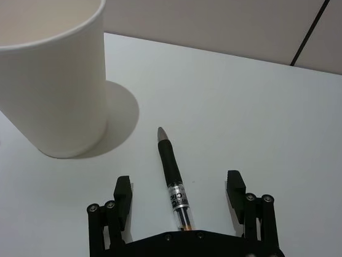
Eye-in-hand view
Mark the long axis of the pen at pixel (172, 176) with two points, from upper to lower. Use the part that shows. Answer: (159, 127) and (187, 231)
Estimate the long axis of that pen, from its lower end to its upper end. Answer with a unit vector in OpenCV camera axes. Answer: (-0.25, -0.82, 0.52)
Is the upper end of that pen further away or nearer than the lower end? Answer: Further away
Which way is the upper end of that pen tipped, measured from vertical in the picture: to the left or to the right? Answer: Left
